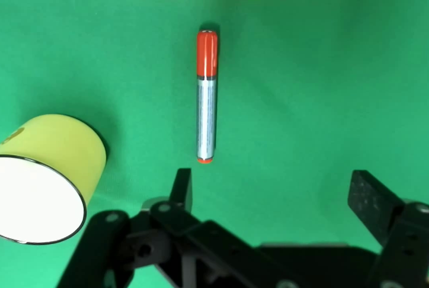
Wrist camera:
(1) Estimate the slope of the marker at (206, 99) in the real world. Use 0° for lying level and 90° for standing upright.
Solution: 4°
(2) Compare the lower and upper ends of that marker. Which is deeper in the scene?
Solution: The lower end
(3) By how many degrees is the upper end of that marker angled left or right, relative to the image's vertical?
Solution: 1° right
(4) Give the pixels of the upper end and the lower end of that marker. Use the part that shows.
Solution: (207, 30) and (205, 163)
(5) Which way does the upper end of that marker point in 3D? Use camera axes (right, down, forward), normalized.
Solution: [0.03, -0.82, -0.57]
